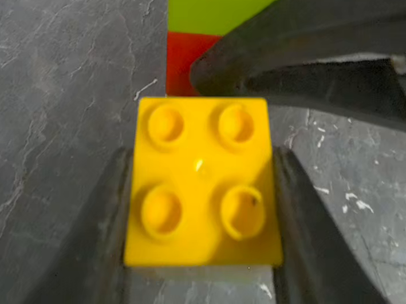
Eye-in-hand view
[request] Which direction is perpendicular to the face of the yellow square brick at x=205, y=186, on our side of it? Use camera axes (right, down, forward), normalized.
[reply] [0.02, -0.25, -0.97]
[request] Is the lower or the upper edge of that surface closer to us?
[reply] Lower
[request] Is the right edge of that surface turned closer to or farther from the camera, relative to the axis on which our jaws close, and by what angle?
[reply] 2 deg farther
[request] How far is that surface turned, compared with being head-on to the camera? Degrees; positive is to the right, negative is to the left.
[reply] 2
